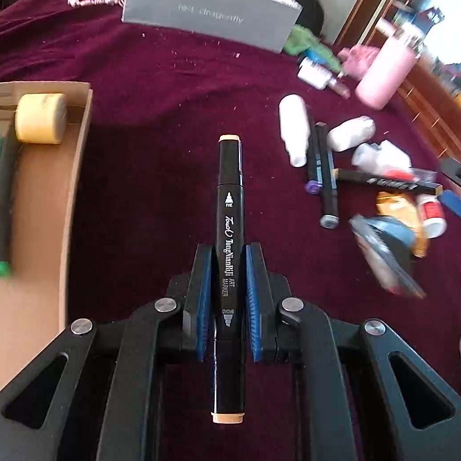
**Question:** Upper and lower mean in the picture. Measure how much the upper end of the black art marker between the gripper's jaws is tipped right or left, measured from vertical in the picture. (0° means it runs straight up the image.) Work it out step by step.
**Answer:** Ends: upper column 232, row 134; lower column 226, row 423
Result: Right by 1°

